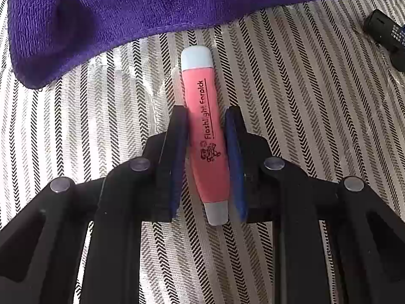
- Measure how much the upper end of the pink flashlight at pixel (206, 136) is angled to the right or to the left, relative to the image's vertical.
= left by 8 degrees
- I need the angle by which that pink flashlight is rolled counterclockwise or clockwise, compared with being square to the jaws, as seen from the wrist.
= CCW by 10 degrees
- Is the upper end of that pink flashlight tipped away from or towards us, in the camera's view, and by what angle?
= away by 5 degrees
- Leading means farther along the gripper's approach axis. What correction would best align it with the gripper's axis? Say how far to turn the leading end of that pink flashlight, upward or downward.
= turn it down by 51 degrees
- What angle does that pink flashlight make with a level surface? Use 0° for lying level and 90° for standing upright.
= 4 degrees
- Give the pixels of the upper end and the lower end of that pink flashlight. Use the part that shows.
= (193, 46) and (219, 225)
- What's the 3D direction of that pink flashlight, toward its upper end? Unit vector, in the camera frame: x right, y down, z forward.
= [-0.14, -0.99, 0.02]
